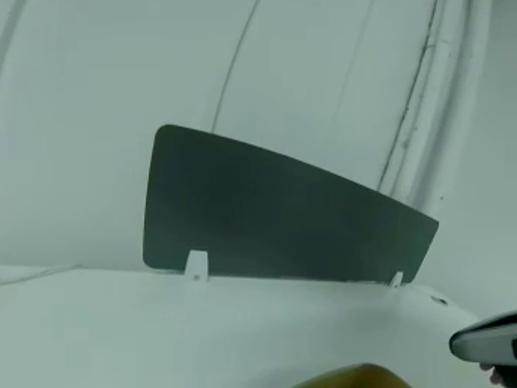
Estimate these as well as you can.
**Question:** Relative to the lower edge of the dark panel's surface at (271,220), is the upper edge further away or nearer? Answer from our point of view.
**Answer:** nearer

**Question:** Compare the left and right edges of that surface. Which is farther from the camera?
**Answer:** right

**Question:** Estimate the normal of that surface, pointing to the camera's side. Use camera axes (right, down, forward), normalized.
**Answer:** x=0.29, y=0.19, z=-0.94

